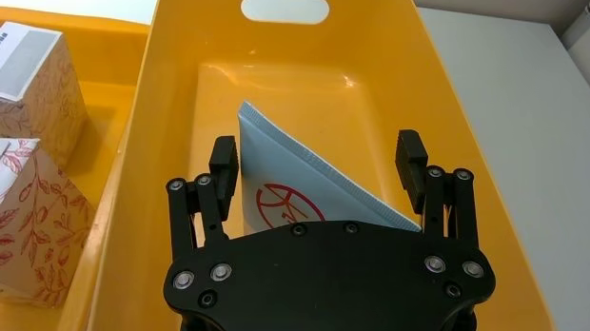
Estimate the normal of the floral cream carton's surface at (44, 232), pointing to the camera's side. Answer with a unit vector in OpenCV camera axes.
(0.99, 0.12, 0.09)
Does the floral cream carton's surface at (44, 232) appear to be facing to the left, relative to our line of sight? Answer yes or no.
no
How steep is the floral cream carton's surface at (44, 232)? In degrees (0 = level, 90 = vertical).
90 degrees
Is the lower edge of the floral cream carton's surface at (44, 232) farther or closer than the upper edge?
farther
